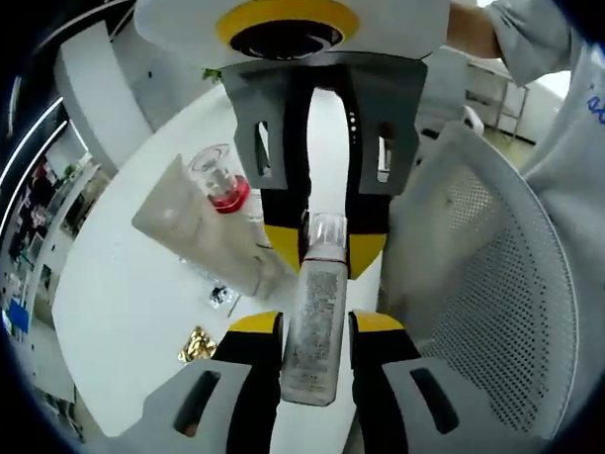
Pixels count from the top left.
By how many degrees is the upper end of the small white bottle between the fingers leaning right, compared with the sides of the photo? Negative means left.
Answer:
8
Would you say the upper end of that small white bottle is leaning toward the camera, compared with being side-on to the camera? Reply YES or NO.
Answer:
NO
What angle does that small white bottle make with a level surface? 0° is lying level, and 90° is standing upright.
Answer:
7°.
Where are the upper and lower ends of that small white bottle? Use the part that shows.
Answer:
(330,214) and (304,404)
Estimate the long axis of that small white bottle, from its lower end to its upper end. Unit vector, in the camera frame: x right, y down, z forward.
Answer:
x=0.17, y=-0.74, z=0.65
